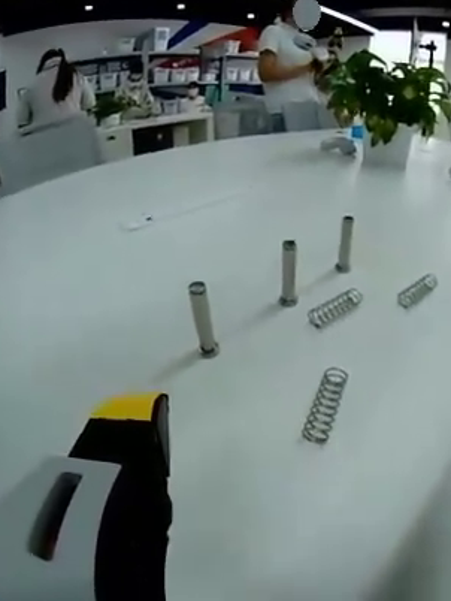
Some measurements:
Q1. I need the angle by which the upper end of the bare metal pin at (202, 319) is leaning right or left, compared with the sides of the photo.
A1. 10 deg left

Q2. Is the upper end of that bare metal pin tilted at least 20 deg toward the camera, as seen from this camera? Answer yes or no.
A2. Yes

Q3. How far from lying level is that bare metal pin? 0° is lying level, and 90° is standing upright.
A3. 88 deg

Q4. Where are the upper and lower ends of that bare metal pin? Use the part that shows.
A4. (196, 281) and (209, 357)

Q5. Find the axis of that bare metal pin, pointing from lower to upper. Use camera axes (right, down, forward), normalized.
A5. [-0.08, -0.80, -0.60]

